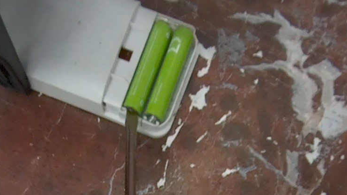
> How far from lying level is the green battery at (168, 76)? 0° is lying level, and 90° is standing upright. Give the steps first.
Ends: lower (152, 120); upper (186, 27)
Axis, upper to lower (right, down, forward): x=-0.32, y=0.81, z=-0.49
Up: x=0.05, y=-0.50, z=-0.86
Result: 0°.
